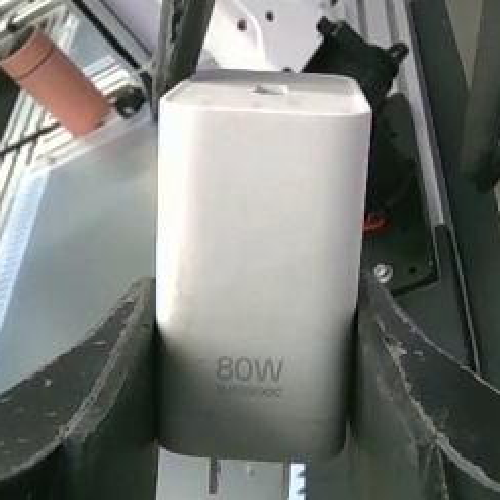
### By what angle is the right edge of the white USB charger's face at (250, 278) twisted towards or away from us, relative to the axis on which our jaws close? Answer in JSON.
{"direction": "towards", "degrees": 2}

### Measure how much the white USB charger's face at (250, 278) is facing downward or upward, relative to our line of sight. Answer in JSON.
{"direction": "down", "degrees": 18}

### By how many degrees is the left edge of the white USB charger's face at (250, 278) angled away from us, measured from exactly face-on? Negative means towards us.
3

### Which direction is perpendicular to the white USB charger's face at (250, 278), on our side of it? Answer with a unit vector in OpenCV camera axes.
x=-0.05, y=0.27, z=-0.96

